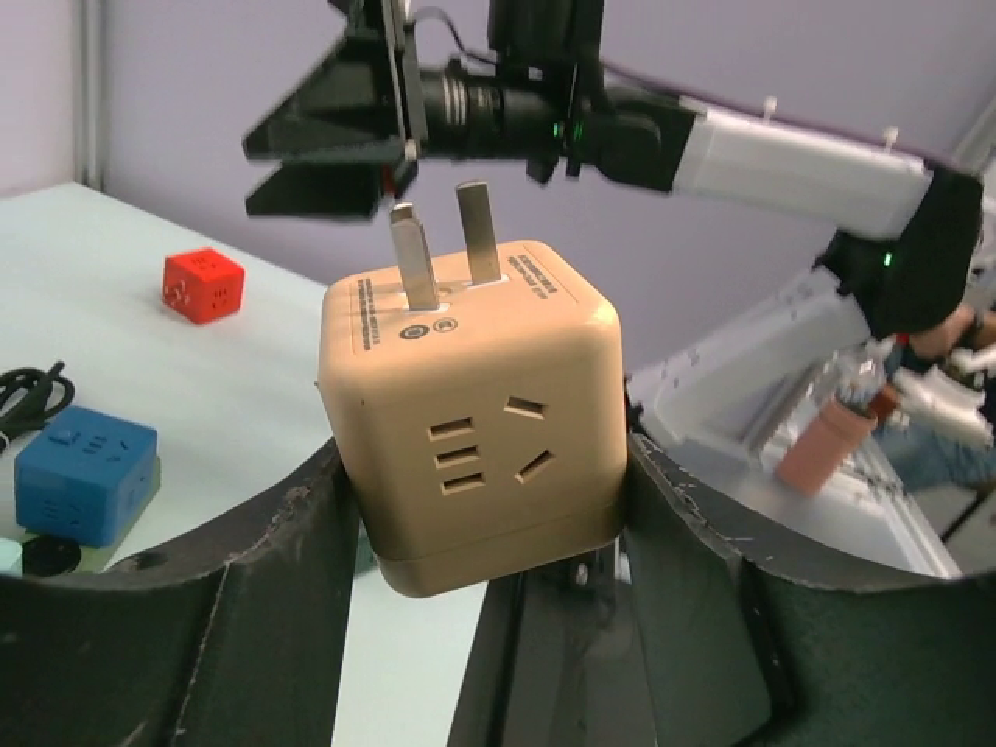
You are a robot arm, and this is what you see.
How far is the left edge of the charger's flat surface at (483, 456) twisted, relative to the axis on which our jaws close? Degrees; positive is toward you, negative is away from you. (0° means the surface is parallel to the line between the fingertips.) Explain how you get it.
Normal (right, down, forward): x=0.22, y=0.44, z=-0.87
Line between the fingertips: x=1.00, y=-0.01, z=-0.01
Result: 13
